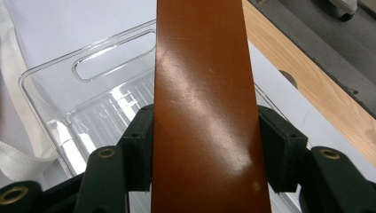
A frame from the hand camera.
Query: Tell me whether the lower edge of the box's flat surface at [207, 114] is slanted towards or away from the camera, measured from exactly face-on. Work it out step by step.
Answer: Normal (right, down, forward): (0.03, -0.26, -0.97)
Result: Towards the camera.
